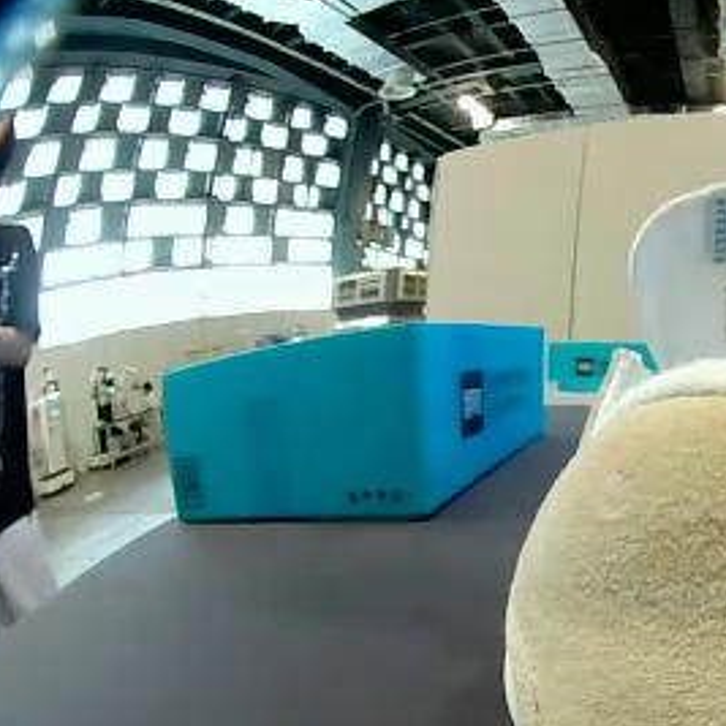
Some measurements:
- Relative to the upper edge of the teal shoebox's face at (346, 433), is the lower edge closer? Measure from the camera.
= No.
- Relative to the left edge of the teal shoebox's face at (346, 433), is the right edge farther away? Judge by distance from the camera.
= No.
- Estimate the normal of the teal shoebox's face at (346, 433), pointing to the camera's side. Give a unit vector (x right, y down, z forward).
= x=-0.51, y=0.08, z=-0.85
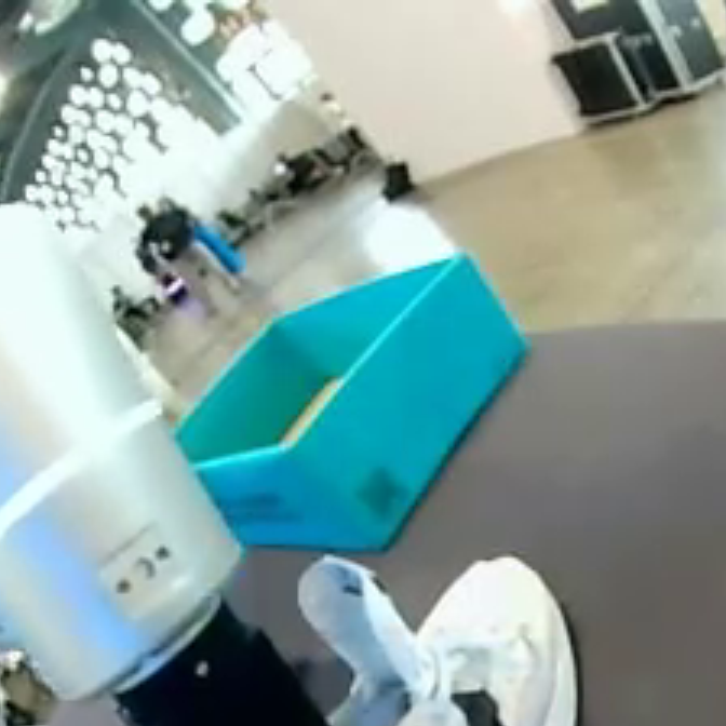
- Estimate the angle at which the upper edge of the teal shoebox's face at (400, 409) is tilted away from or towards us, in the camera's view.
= 6° away from us.
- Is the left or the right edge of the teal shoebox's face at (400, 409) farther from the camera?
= The right edge.
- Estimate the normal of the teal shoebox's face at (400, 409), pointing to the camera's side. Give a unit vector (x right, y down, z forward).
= x=0.61, y=-0.14, z=-0.78
